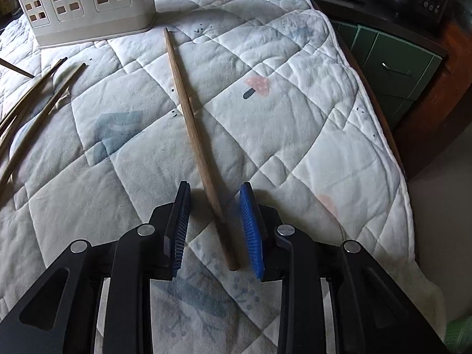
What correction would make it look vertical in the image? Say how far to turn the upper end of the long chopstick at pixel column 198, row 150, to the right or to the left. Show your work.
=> Ends: upper column 165, row 28; lower column 235, row 270
Result: turn it to the right by 16°
